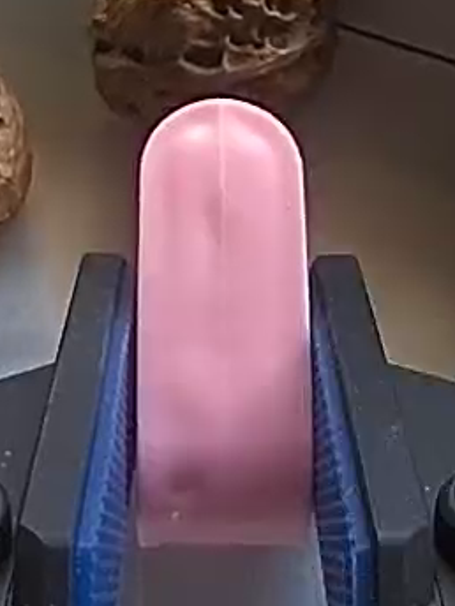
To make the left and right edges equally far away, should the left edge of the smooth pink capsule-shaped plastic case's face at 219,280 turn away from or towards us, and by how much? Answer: 0°
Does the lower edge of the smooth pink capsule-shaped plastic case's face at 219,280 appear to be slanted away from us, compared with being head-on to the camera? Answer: no
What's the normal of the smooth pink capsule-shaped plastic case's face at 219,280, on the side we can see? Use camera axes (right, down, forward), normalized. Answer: [0.01, -0.26, -0.96]
